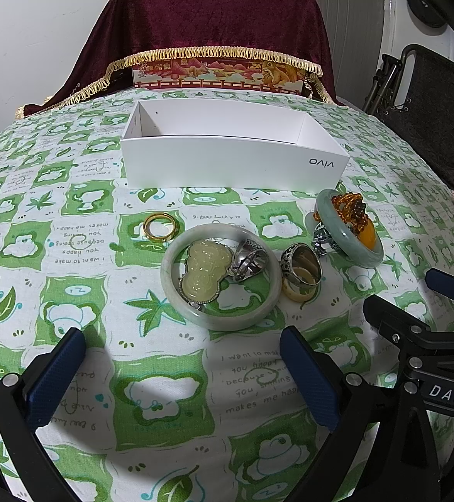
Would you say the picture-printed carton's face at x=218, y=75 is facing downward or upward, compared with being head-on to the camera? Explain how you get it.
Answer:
Normal (right, down, forward): x=0.11, y=0.83, z=-0.55
Result: down
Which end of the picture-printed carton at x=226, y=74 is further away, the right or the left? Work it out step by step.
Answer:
Ends: right x=318, y=89; left x=133, y=77
Axis, left to right (right, down, forward): x=0.99, y=-0.03, z=0.17
Result: right
